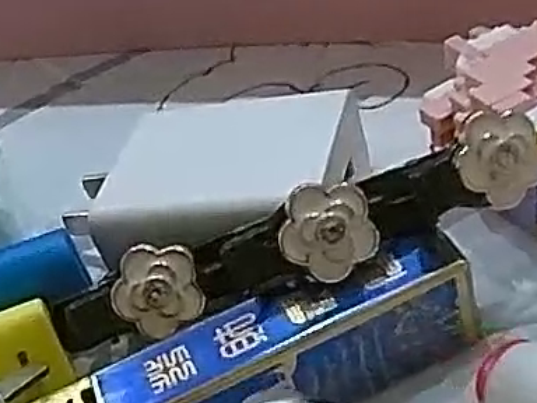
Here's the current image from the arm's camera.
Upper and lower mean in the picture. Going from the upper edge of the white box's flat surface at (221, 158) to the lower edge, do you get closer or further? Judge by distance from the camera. closer
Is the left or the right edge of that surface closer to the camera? right
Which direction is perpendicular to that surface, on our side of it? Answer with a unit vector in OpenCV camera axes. (-0.27, -0.76, -0.59)
